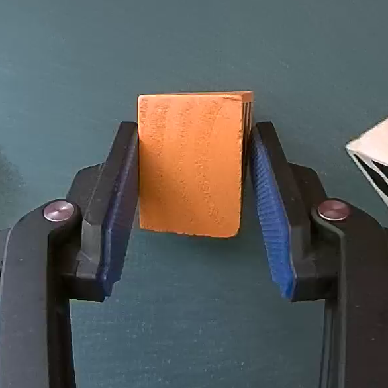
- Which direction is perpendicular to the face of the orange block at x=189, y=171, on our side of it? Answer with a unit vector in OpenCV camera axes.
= [-0.26, 0.36, -0.90]
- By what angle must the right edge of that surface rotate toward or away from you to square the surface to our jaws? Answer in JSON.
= {"turn": "away", "degrees": 15}
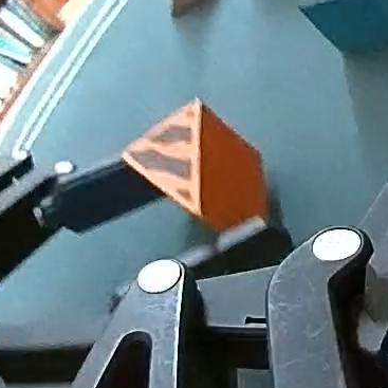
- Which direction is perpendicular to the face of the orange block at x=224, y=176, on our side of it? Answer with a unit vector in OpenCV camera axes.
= [0.66, -0.41, -0.62]
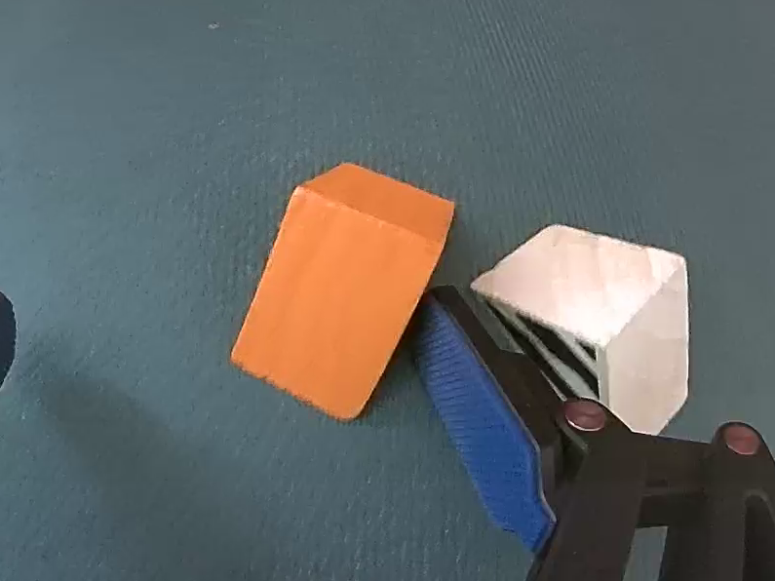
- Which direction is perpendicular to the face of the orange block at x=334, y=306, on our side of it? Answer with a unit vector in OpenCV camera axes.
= [-0.20, 0.30, -0.93]
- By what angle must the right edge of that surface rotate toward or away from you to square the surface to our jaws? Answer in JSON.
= {"turn": "away", "degrees": 28}
